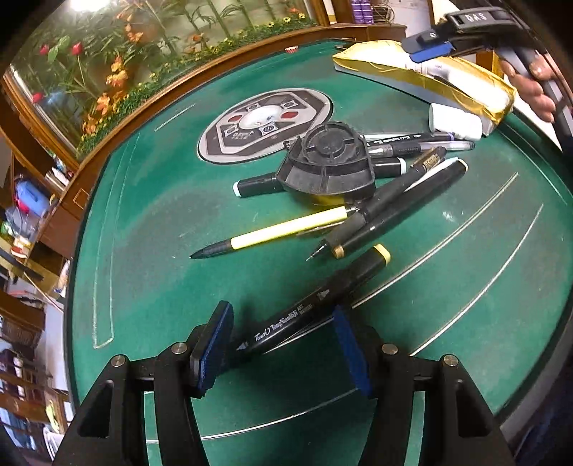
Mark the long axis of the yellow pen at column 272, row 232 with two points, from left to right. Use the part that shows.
column 190, row 257 and column 355, row 209
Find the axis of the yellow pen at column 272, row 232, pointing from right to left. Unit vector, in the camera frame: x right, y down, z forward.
(-0.91, 0.25, 0.32)
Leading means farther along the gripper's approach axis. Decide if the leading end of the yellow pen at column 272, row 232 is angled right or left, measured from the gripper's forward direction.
Left
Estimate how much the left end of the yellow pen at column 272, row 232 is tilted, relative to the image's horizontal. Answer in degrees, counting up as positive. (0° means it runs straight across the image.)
-16
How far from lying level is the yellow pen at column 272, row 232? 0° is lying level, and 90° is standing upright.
8 degrees
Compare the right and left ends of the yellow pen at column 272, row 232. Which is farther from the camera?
The left end
